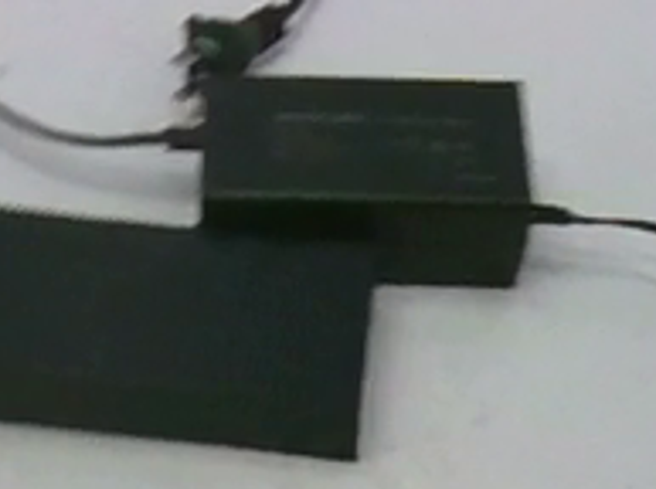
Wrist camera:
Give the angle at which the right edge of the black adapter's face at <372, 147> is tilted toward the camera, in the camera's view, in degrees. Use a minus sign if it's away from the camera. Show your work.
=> Normal (right, down, forward): [0.04, -0.70, -0.72]
Result: -5
